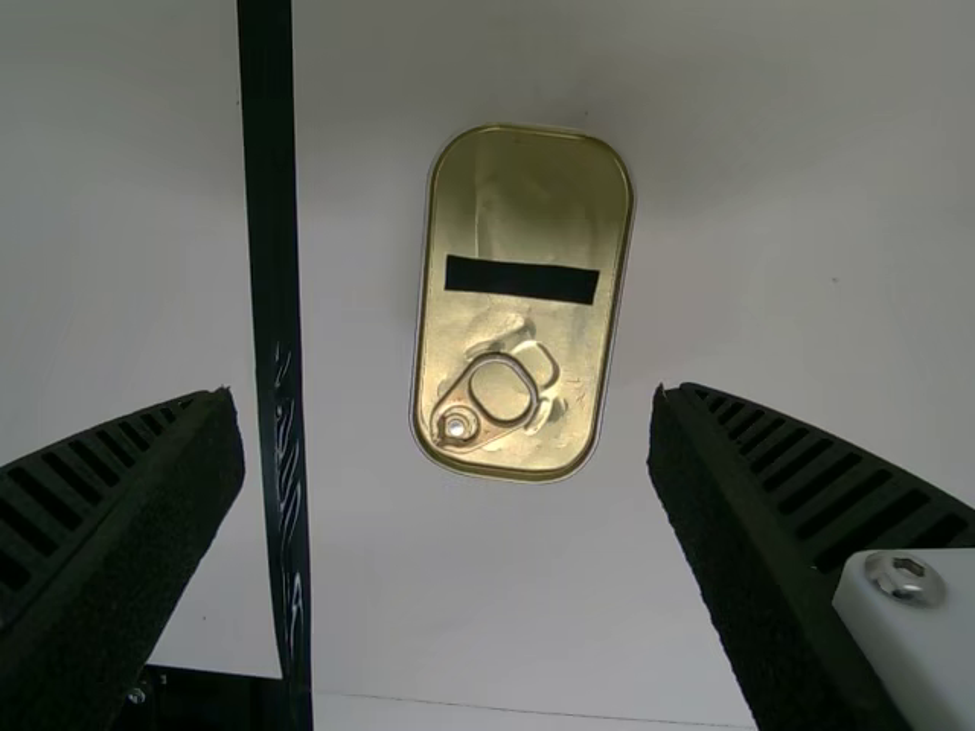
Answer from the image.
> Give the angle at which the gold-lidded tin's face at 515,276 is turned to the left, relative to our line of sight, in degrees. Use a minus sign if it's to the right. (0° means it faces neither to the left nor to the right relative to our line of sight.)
2
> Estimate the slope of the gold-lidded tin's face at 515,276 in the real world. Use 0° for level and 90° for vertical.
1 deg
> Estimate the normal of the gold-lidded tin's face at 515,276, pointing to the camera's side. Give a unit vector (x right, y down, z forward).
x=-0.08, y=0.24, z=-0.97
